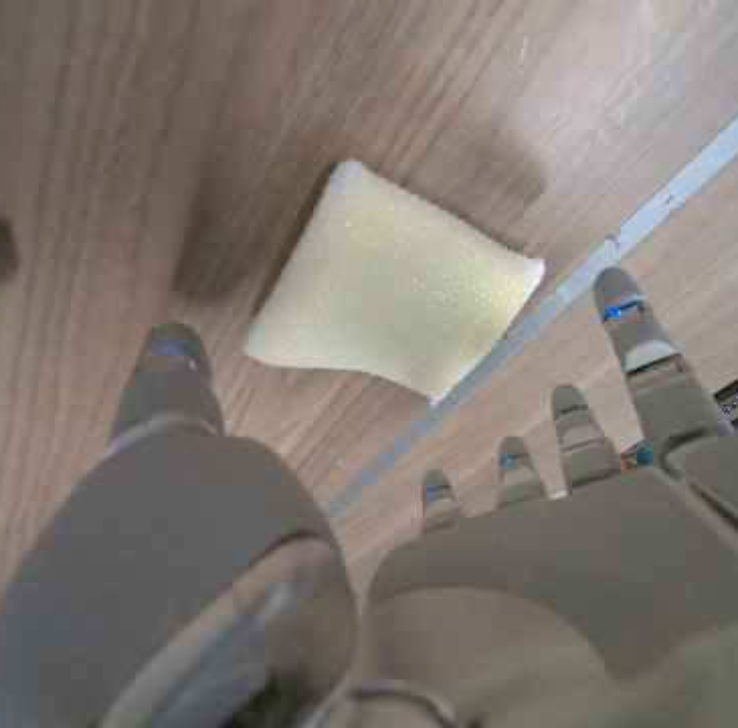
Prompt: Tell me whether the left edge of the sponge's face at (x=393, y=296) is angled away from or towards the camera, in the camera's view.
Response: Towards the camera

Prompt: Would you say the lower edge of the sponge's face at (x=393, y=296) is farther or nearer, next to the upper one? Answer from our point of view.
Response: Farther

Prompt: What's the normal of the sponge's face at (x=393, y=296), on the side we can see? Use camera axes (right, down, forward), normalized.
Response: (0.30, 0.72, -0.63)

